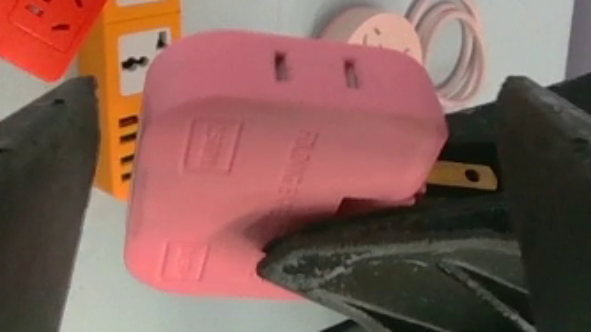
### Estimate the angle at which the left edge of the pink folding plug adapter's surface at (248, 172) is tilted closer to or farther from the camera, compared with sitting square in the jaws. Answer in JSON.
{"direction": "closer", "degrees": 4}

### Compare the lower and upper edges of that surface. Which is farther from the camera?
lower

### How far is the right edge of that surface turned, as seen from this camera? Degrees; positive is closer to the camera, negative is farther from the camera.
-3

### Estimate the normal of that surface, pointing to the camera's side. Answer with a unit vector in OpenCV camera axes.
x=0.07, y=0.78, z=-0.62

